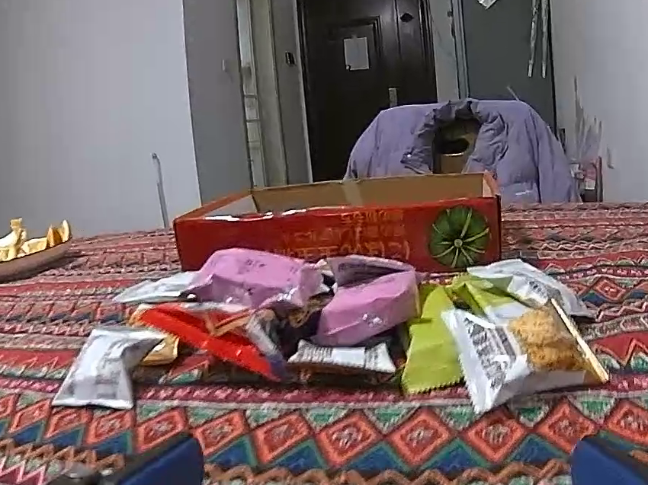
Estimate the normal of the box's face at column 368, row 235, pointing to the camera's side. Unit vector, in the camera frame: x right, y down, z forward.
x=-0.22, y=0.27, z=-0.94
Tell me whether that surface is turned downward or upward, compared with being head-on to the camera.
downward
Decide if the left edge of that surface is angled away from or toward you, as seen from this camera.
away from me
